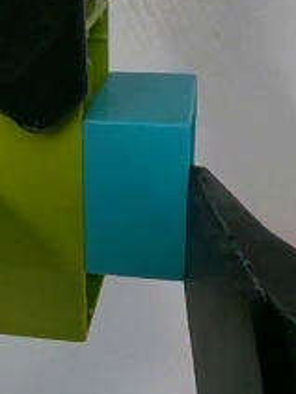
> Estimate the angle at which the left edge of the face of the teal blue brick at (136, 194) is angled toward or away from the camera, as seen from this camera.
away from the camera by 7°
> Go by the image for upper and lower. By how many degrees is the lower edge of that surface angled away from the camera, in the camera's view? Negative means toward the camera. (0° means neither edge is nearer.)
22
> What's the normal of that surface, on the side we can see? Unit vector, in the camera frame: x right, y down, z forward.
[-0.09, 0.38, -0.92]
